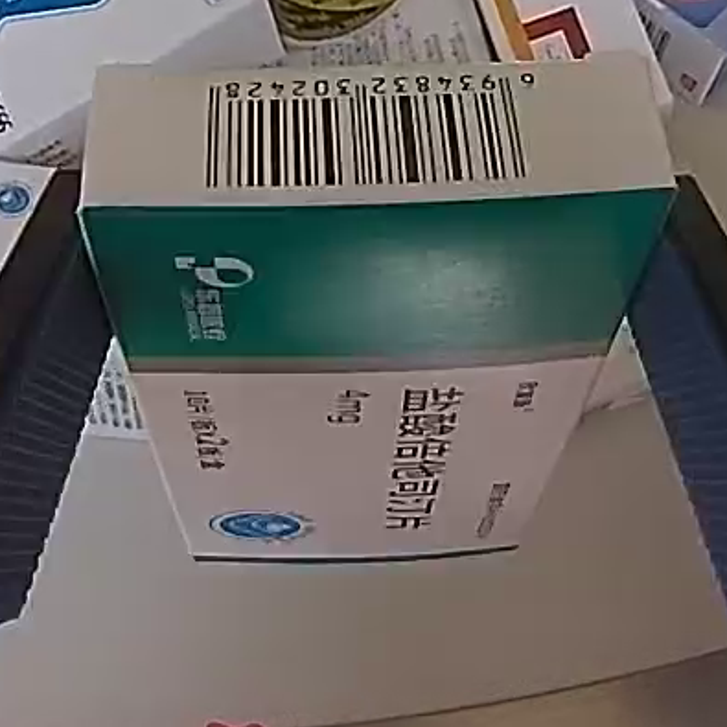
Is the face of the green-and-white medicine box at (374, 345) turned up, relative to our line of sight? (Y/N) N
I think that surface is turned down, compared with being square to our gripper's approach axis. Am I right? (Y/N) Y
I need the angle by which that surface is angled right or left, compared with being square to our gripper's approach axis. 3 degrees right
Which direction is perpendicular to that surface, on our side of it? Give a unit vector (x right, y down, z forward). (0.06, 0.89, -0.46)
